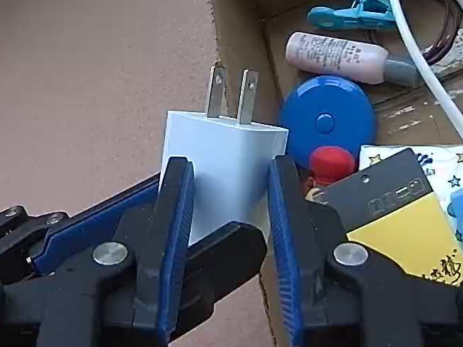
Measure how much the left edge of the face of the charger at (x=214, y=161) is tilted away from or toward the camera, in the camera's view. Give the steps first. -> Normal (right, down, forward): x=-0.44, y=-0.09, z=-0.89
Result: away by 29°
